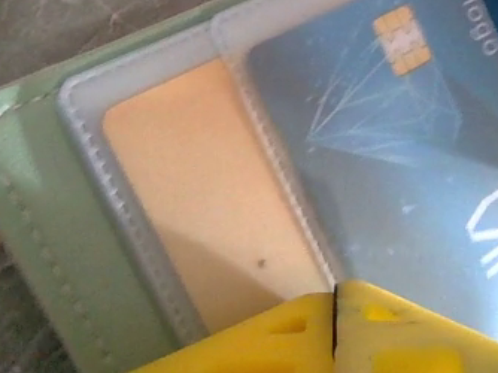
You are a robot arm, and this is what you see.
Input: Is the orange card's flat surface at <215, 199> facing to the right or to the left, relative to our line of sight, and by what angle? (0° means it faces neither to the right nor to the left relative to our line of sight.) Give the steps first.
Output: Normal (right, down, forward): (0.24, 0.06, -0.97)
Result: Right by 11°
